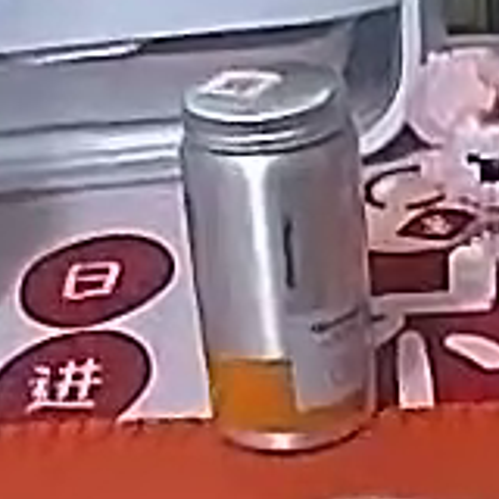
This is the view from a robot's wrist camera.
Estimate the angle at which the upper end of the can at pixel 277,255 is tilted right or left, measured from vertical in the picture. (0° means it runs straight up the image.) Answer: left by 7 degrees
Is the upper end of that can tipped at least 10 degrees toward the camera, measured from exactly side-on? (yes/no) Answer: yes
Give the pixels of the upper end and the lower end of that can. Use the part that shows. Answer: 254,60 and 302,450
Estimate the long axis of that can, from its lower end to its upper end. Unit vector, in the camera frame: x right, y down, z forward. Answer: (-0.13, -0.92, -0.38)
